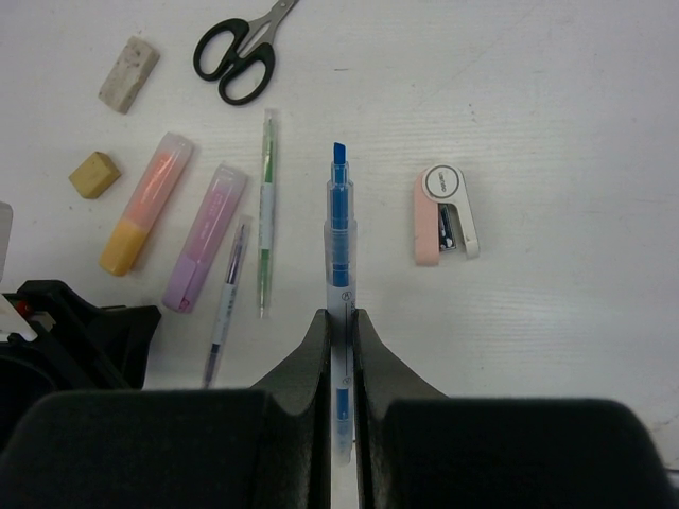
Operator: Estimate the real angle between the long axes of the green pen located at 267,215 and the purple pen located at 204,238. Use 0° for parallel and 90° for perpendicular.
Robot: 21°
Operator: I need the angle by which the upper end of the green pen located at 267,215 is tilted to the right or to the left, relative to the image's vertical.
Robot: right by 2°
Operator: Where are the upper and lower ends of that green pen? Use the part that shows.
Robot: 271,109 and 263,316
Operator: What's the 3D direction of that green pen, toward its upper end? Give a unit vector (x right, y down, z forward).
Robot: x=0.06, y=-0.99, z=-0.10
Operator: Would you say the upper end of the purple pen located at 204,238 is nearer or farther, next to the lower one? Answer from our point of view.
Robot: nearer
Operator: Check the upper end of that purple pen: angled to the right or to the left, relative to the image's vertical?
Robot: right
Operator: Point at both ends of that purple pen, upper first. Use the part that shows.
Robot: 234,169 and 174,310
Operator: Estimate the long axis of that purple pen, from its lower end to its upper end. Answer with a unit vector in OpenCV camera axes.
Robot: x=0.41, y=-0.91, z=-0.07
